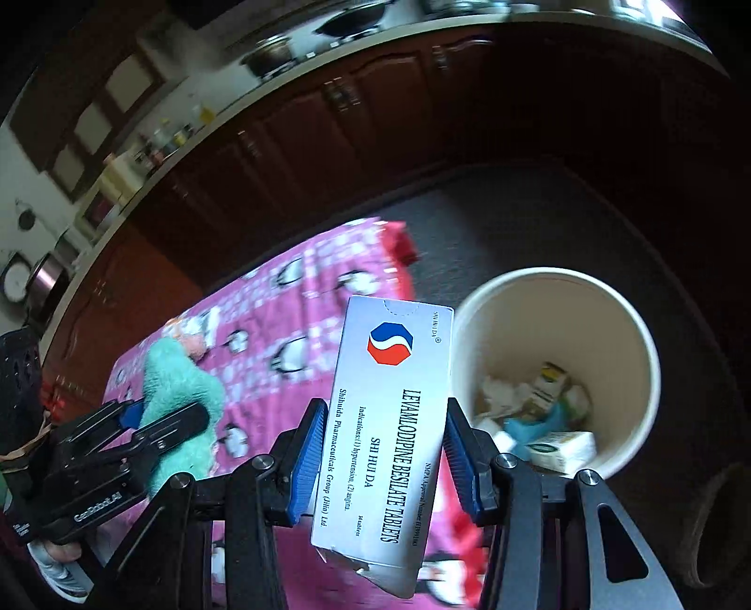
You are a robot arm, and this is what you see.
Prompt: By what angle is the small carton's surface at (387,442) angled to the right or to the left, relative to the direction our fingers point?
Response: 2° to the left

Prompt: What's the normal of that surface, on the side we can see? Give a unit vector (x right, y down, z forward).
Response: [-0.03, -0.50, -0.86]

